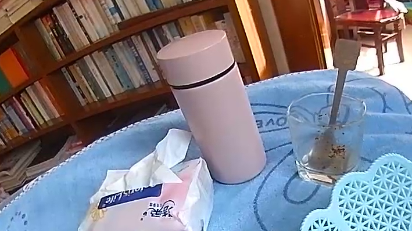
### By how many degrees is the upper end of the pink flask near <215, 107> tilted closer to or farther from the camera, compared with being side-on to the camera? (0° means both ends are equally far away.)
Closer to the camera by 31 degrees

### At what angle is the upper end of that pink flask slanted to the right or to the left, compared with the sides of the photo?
To the left by 21 degrees

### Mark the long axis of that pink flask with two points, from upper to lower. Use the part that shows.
<186, 35> and <243, 181>

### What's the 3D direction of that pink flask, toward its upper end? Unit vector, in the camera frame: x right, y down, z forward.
(-0.32, -0.80, -0.50)

